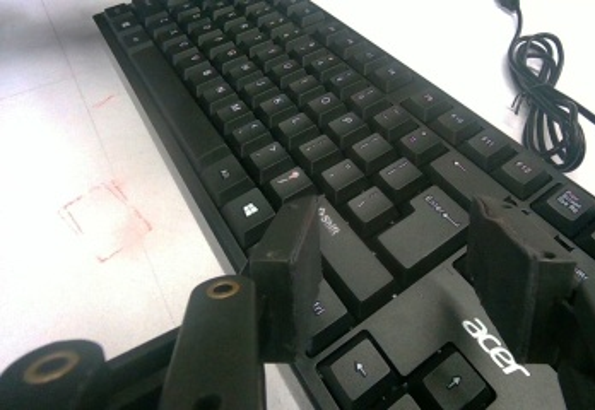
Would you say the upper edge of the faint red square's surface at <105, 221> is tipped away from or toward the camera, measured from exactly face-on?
away
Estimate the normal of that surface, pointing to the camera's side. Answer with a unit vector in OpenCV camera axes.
(-0.15, -0.60, -0.78)
